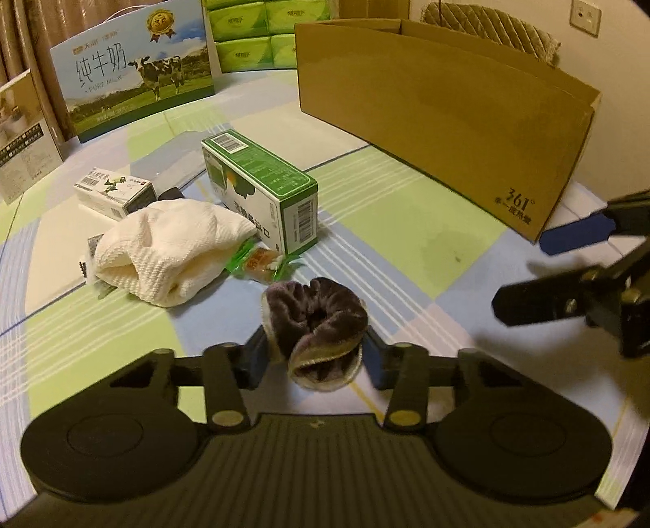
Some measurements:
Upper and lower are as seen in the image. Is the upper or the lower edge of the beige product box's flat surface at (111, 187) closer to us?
lower
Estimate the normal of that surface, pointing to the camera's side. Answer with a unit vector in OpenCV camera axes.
x=0.01, y=-0.63, z=-0.77
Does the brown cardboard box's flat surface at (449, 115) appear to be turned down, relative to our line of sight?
yes
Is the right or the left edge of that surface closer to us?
right
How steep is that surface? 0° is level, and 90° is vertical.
87°
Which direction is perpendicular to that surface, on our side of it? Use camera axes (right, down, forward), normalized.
x=-0.77, y=0.53, z=-0.36
